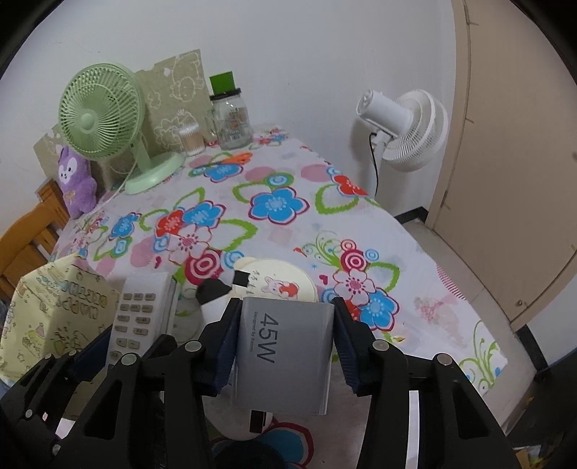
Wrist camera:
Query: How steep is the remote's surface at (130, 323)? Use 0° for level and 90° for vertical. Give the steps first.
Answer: Normal (right, down, forward): [-0.10, -0.66, -0.74]
Up: [-0.11, -0.71, -0.70]
Result: 4°.
